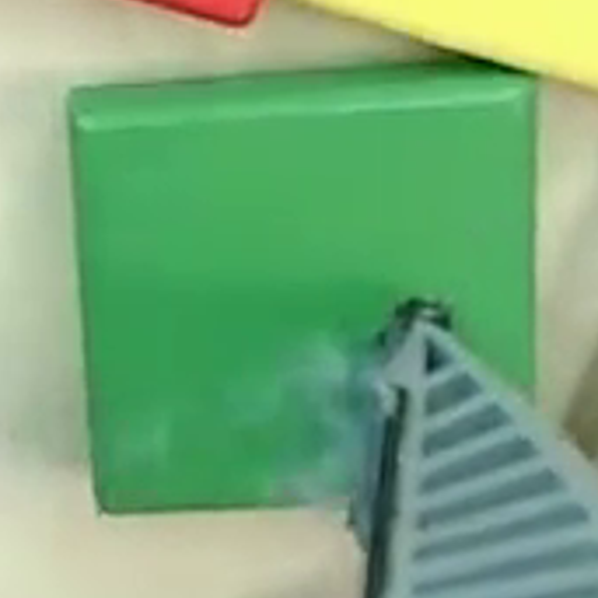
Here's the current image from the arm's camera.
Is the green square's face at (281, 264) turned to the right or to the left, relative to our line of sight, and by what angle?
To the right by 6 degrees.
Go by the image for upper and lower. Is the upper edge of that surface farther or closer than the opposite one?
Closer.
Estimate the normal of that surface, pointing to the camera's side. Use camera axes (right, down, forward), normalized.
(0.11, 0.38, -0.92)
